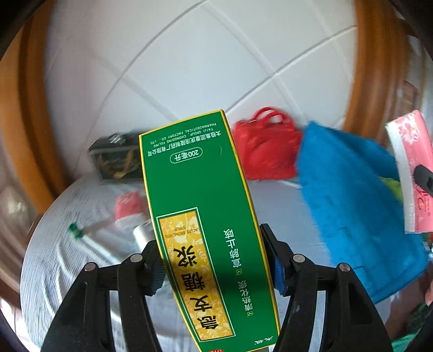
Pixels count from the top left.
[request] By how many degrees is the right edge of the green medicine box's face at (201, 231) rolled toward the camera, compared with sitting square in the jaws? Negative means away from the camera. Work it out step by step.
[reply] Normal (right, down, forward): x=-0.02, y=-0.26, z=-0.97
Line between the fingertips: x=1.00, y=0.01, z=0.02
Result: 2
